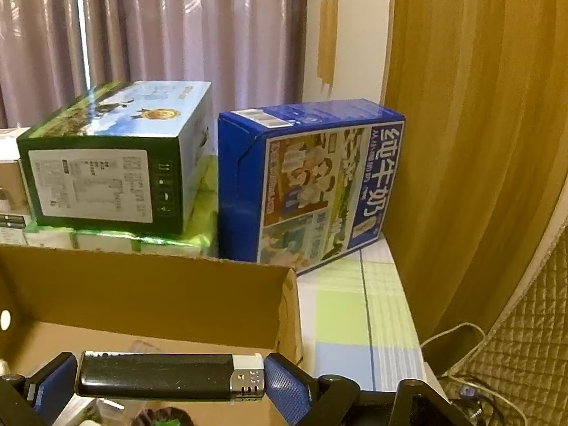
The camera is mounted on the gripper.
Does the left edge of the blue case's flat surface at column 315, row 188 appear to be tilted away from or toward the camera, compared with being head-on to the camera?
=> toward the camera
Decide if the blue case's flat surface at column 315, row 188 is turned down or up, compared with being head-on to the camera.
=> down
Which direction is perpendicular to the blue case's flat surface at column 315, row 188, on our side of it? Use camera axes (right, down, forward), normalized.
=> [0.62, 0.45, -0.64]
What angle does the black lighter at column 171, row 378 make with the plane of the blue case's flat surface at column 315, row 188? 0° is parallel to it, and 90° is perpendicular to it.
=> 26°
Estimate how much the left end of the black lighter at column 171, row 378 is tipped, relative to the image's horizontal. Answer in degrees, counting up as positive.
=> 0
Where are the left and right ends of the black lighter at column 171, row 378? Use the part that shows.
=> column 76, row 375 and column 265, row 376
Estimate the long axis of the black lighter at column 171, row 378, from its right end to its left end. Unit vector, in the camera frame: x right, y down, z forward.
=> [-0.96, -0.01, -0.27]
